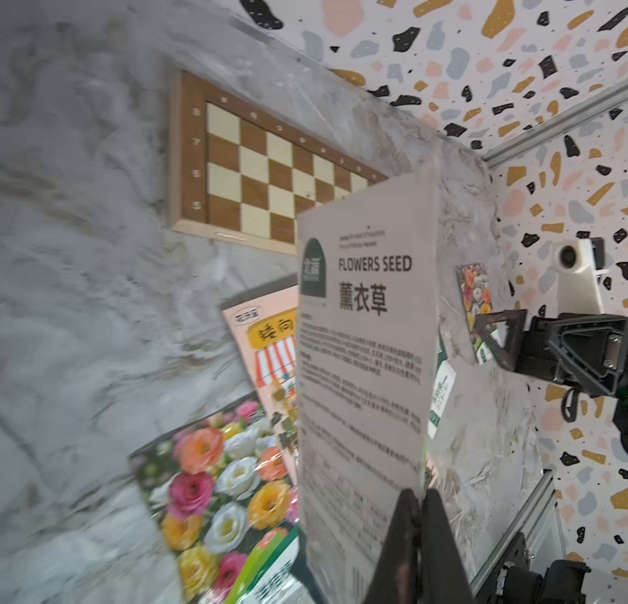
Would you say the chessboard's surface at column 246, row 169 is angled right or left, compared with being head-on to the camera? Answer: Right.
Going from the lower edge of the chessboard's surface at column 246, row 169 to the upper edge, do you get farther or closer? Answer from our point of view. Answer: Farther.
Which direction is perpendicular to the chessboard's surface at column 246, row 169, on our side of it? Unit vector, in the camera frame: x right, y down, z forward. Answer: (0.57, -0.17, -0.80)
